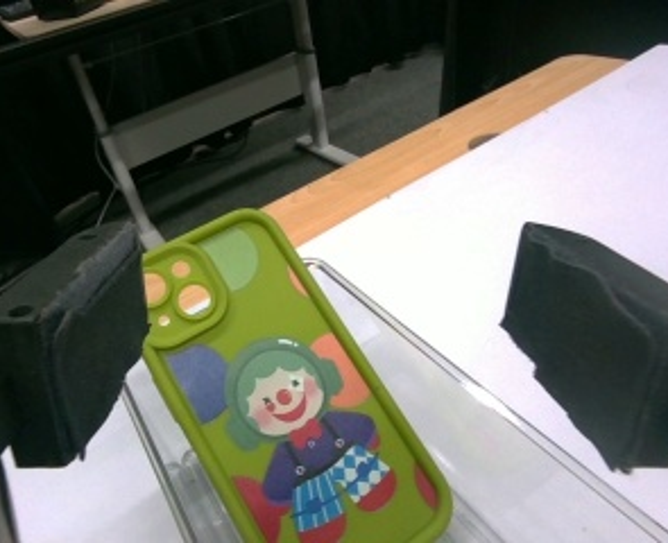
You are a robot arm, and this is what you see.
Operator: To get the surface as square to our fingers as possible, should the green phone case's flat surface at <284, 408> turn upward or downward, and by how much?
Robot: Turn it downward by 38°.
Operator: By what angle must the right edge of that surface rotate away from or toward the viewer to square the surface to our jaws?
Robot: Turn it toward the viewer by 9°.
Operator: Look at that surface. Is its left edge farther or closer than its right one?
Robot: Closer.
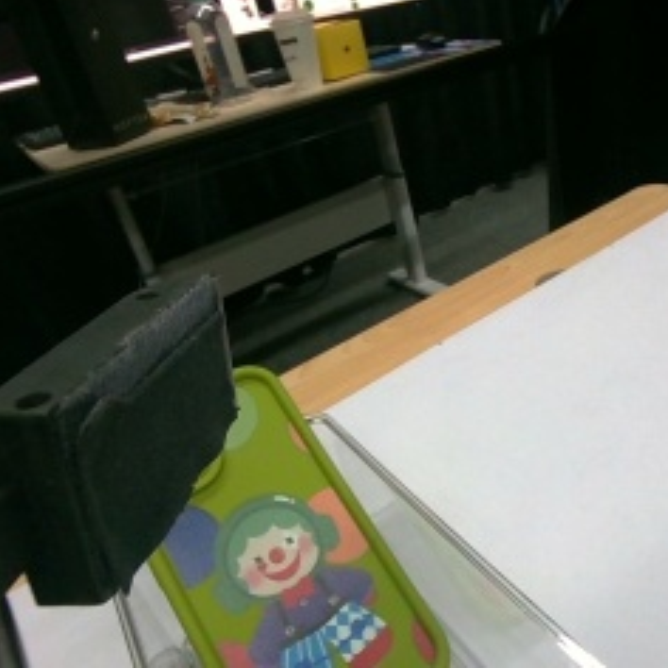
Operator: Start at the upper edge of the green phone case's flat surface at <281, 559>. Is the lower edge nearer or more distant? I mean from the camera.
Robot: Nearer.
